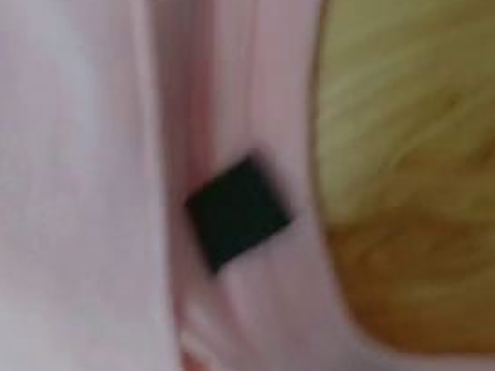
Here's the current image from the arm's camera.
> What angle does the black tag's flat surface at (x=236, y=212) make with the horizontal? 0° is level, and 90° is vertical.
6°.
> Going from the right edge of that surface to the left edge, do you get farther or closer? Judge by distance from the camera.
Farther.
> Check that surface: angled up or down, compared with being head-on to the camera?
Down.
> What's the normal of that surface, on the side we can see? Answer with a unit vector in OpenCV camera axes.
[-0.43, 0.25, -0.87]
